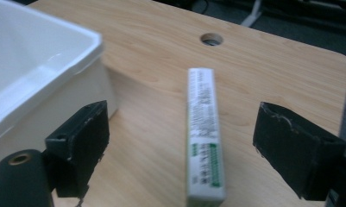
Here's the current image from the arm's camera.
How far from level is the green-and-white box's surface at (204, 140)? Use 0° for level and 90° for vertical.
1°
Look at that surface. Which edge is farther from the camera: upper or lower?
upper
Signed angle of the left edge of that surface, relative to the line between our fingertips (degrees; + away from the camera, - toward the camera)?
2
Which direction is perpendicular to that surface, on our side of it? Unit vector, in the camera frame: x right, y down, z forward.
[0.01, -0.60, -0.80]
